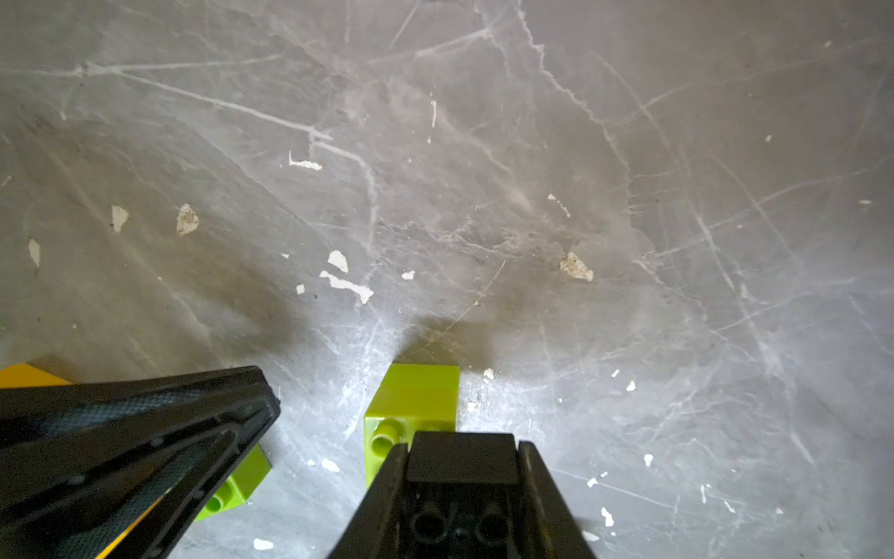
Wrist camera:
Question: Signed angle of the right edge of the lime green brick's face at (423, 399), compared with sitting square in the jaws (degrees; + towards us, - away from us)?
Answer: -4

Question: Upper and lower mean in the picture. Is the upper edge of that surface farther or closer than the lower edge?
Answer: Farther.

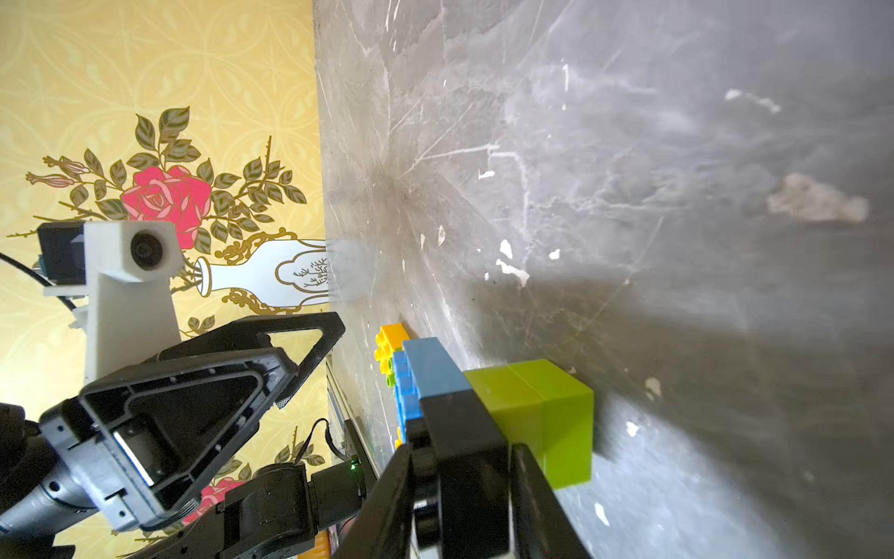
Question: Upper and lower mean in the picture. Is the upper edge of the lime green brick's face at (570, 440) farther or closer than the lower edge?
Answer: Closer.

